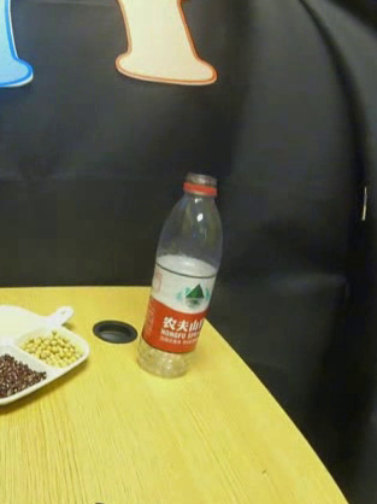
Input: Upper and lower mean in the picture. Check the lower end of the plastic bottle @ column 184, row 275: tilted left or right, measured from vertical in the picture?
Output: left
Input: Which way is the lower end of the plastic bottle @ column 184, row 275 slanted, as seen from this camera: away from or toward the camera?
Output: away from the camera
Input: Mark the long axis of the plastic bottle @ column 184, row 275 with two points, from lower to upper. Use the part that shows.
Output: column 159, row 375 and column 200, row 174
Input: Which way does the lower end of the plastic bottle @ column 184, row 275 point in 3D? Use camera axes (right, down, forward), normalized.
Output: [-0.19, 0.98, 0.09]
